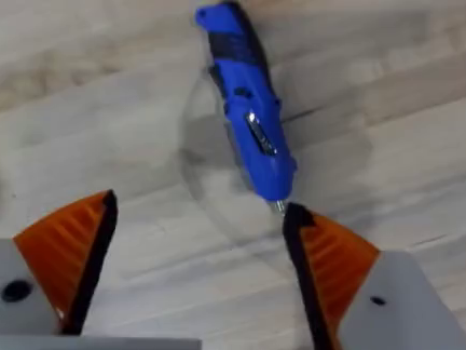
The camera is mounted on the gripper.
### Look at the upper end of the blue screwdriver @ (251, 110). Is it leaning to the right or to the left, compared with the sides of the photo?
To the left

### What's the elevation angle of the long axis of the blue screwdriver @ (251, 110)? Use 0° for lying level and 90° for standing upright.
3 degrees

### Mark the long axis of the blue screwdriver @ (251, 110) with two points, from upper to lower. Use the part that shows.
(220, 0) and (279, 212)

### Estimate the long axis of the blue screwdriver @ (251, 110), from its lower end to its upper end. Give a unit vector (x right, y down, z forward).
x=-0.28, y=-0.96, z=-0.10

